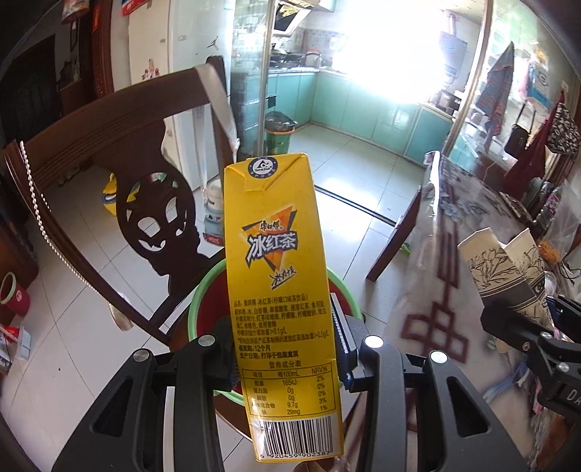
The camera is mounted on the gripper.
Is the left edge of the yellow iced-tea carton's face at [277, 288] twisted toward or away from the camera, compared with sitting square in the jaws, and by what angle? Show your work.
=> Normal (right, down, forward): x=-0.04, y=-0.25, z=-0.97
Line between the fingertips: x=1.00, y=0.01, z=0.01
Result: 3 degrees away
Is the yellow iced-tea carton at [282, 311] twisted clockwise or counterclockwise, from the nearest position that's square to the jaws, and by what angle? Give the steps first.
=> Ends: upper [269, 155]; lower [299, 461]
Axis, lower to upper (right, down, forward): x=-0.09, y=-0.96, z=0.26
Fingers: x=-0.01, y=-0.23, z=0.97
Result: 6 degrees counterclockwise
